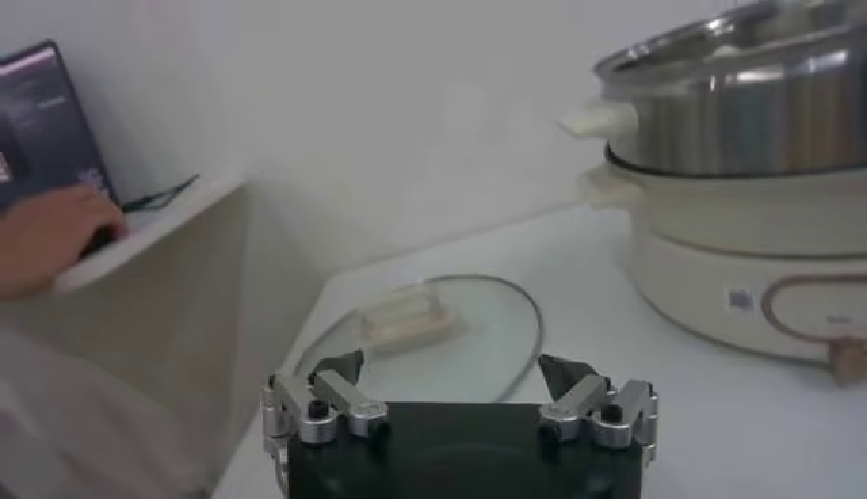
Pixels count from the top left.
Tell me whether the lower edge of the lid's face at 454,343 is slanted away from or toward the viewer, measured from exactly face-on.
Toward.

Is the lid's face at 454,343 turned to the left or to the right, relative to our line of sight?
Left.

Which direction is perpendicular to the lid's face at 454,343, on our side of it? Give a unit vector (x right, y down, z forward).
x=-0.30, y=-0.87, z=-0.40

